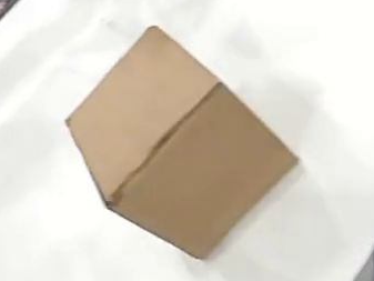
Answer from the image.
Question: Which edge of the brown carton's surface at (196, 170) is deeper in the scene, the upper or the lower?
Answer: the lower edge

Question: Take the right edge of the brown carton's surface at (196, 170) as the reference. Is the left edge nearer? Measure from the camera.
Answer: yes

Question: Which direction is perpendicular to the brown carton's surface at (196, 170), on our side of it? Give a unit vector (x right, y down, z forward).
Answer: [0.41, 0.49, -0.77]

